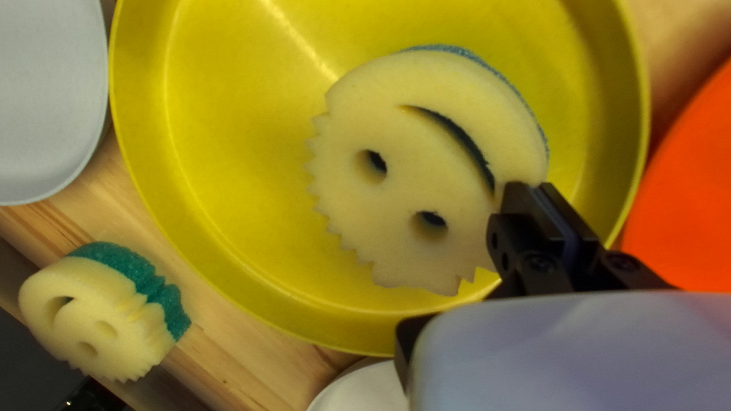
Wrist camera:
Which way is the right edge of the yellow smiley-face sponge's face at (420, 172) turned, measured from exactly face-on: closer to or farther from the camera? closer
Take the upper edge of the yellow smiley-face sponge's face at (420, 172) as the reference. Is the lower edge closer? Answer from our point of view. no
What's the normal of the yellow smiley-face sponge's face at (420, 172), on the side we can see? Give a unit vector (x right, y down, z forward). [-0.37, 0.48, -0.80]
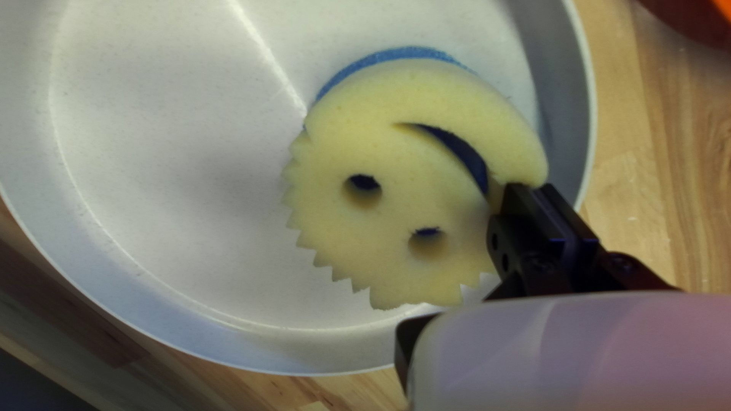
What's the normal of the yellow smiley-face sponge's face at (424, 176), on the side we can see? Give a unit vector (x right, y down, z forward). [-0.17, 0.50, -0.85]
